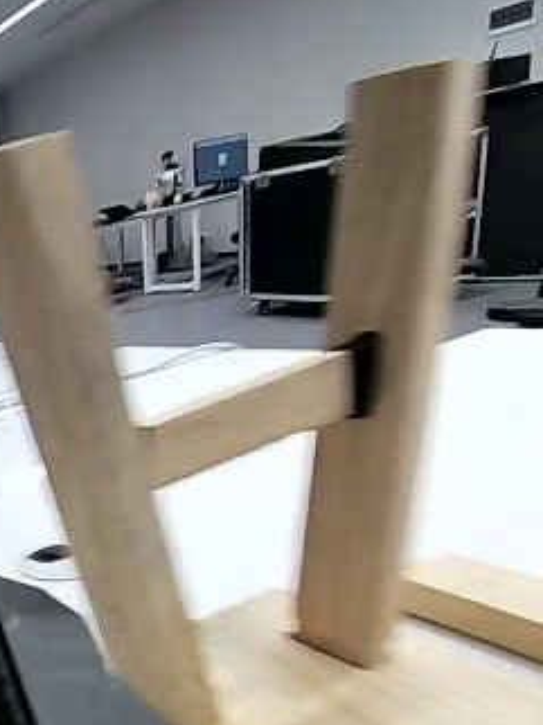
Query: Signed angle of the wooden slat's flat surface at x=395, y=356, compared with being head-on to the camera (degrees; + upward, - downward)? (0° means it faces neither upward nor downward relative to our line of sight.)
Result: 0
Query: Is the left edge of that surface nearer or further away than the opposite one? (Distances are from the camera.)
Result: further away
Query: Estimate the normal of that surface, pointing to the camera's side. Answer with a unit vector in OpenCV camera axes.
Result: (-0.49, 0.01, -0.87)
